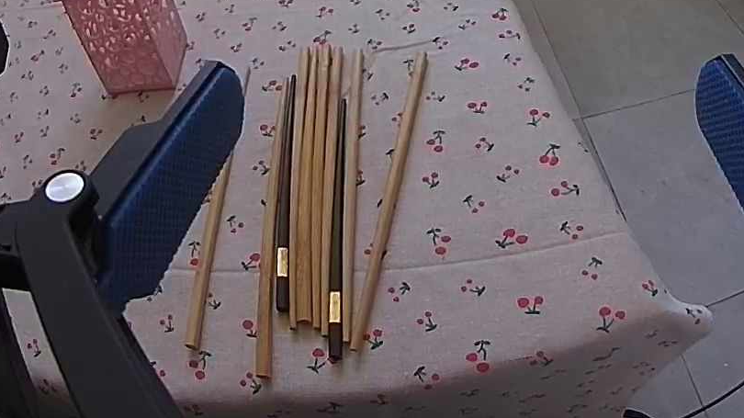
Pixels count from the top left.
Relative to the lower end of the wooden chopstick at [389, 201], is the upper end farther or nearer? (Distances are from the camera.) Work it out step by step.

Ends: upper [424, 52]; lower [356, 348]
Axis, lower to upper (right, down, forward): (0.22, -0.85, 0.48)
Result: Farther.

